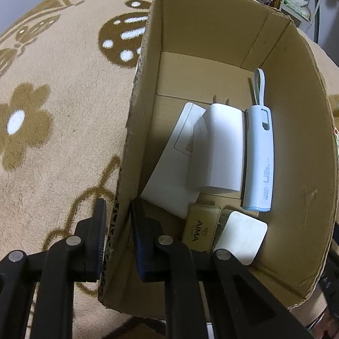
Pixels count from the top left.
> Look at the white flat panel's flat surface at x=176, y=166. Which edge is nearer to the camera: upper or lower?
lower
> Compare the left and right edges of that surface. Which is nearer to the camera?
left
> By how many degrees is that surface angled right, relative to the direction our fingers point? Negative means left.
-10
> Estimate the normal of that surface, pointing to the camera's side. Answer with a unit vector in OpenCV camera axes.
[0.13, -0.16, -0.98]
